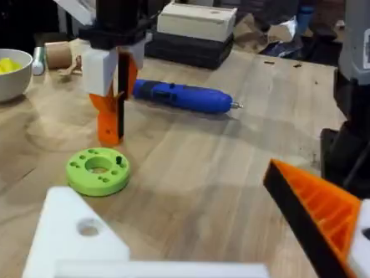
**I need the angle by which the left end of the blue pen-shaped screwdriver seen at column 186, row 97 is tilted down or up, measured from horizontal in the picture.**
Up by 10 degrees.

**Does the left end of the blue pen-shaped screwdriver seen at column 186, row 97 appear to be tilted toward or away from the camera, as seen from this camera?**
Away from the camera.

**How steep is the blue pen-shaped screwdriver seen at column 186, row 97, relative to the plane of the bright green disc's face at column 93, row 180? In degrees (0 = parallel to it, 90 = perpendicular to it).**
2 degrees.

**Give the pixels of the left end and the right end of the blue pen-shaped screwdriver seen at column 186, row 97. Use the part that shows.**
column 133, row 87 and column 242, row 107

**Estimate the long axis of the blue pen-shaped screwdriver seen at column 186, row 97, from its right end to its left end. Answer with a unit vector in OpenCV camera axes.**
x=-0.96, y=-0.23, z=0.17

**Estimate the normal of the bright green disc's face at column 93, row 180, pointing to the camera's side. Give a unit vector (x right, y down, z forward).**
x=0.13, y=-0.83, z=-0.55

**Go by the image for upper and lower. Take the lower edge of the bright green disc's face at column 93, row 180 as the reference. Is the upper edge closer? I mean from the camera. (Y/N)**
N

